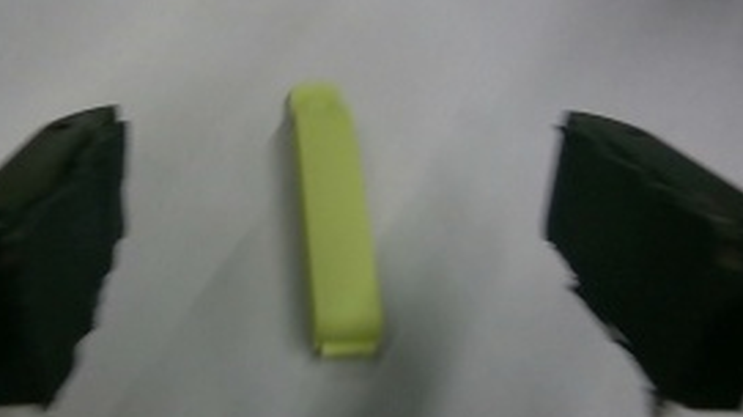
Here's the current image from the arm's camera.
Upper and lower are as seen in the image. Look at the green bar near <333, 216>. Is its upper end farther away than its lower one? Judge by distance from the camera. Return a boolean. true
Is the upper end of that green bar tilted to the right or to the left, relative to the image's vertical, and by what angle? 8 degrees left
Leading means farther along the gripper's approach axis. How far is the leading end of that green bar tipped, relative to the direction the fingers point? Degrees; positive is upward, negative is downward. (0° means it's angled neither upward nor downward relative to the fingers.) 42
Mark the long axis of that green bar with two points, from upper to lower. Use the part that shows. <315, 81> and <352, 359>
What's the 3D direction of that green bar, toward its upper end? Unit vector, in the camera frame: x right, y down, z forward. (-0.15, -0.92, 0.37)
